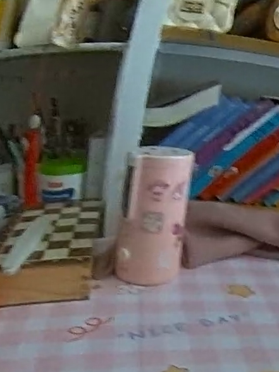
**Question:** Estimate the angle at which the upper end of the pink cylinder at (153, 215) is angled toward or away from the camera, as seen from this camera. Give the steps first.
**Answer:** Ends: upper (165, 147); lower (145, 285)
Axis, lower to upper (right, down, forward): (0.09, -0.97, -0.23)
Result: 17° toward

